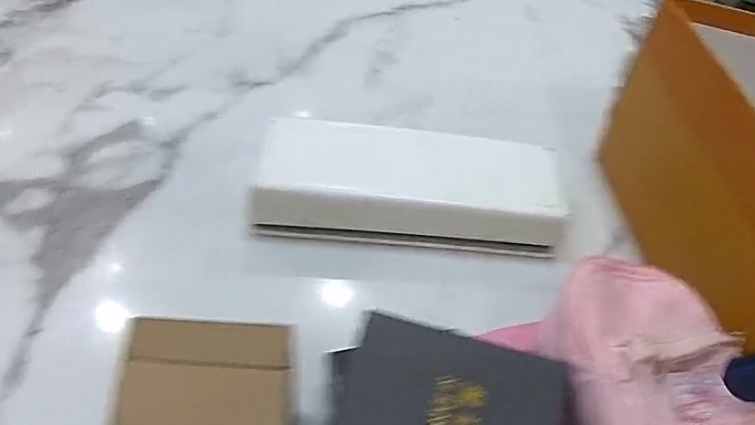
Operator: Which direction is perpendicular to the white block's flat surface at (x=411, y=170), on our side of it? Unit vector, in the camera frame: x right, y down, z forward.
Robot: (0.10, -0.71, -0.69)
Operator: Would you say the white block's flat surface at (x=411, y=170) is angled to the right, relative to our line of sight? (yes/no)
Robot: Yes
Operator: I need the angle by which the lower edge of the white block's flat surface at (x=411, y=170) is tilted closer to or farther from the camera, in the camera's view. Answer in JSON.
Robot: {"direction": "closer", "degrees": 49}
